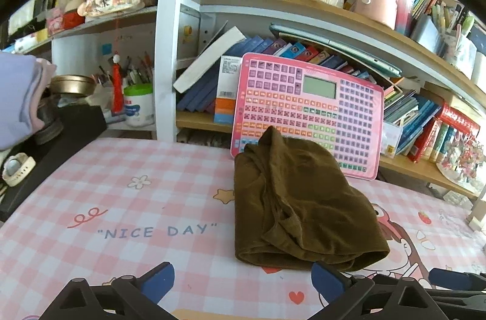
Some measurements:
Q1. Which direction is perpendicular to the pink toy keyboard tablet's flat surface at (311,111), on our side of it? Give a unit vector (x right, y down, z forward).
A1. [0.03, 0.04, -1.00]

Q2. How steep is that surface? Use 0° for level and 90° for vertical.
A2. 64°

